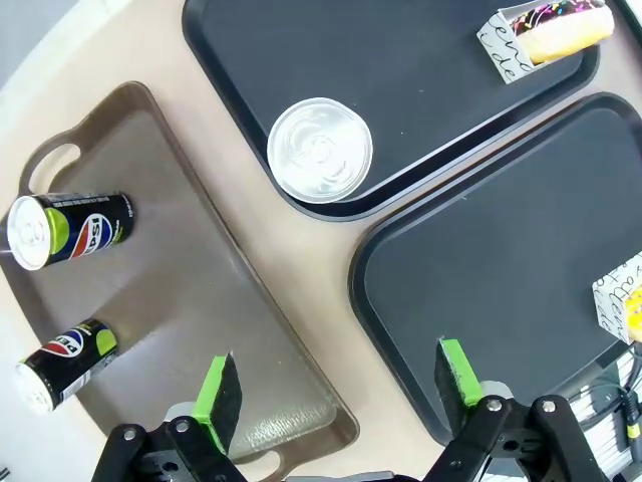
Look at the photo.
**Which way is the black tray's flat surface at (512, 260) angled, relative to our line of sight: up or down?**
down

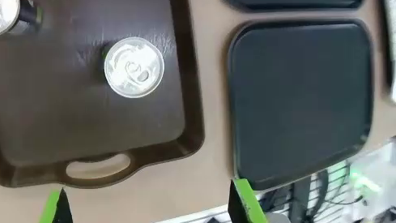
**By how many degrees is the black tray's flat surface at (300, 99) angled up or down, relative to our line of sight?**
12 degrees down

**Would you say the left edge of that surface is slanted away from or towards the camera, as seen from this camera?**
towards

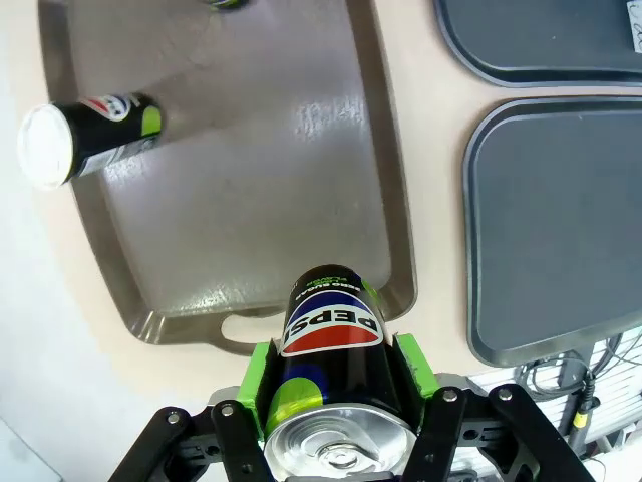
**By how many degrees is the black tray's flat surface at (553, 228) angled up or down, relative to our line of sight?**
24 degrees down

